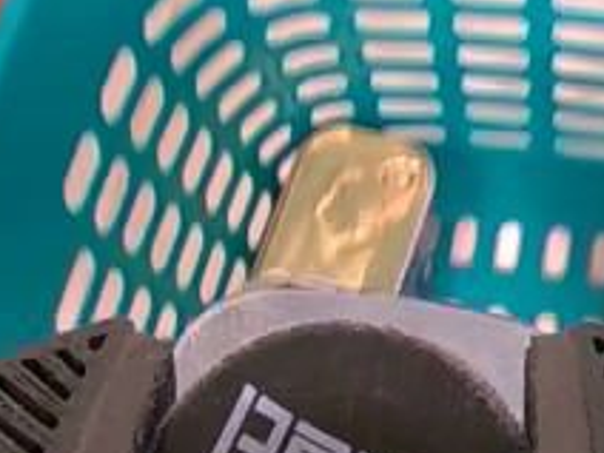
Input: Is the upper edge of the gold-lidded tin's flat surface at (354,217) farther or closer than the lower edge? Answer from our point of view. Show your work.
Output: Normal (right, down, forward): [-0.24, -0.36, -0.90]
Result: farther
